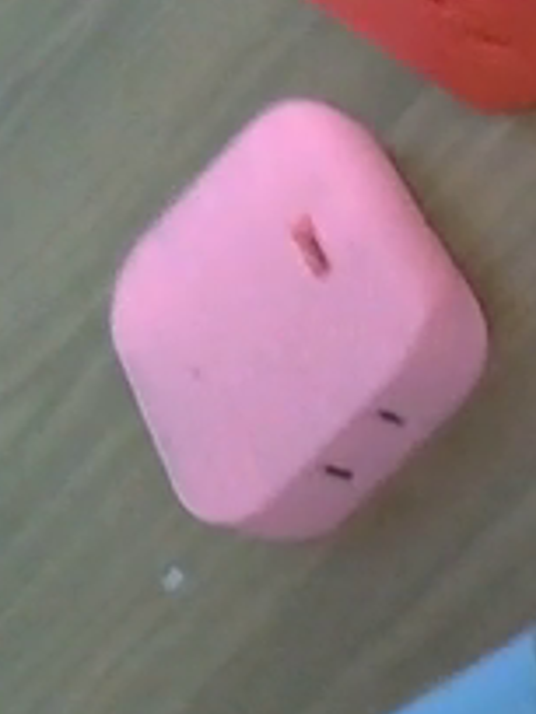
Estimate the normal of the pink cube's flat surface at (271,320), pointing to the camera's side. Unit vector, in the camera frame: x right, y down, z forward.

[-0.69, -0.30, -0.66]

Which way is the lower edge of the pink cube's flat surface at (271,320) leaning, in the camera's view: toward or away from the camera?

Toward.

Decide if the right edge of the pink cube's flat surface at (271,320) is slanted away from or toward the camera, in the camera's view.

Toward.

